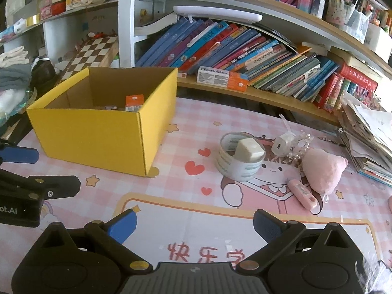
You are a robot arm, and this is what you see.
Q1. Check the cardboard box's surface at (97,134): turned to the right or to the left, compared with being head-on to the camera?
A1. Left

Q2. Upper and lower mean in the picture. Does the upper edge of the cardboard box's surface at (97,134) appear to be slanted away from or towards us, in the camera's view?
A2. Towards

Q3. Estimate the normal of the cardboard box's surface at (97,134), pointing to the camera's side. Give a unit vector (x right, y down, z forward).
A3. [-0.12, 0.63, -0.77]

